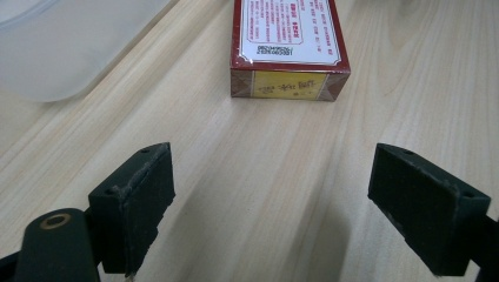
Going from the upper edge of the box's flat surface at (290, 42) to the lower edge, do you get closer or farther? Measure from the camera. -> closer
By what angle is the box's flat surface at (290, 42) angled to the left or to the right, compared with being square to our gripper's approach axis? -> 3 degrees right
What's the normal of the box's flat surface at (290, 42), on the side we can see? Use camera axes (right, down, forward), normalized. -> (0.04, -0.44, -0.90)
